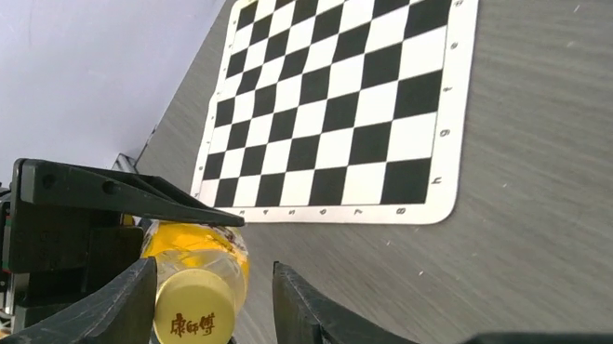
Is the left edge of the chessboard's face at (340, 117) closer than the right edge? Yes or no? No
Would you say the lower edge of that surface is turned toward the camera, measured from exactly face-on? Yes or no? Yes
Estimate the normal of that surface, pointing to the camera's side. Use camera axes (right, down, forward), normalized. (-0.61, -0.33, -0.71)
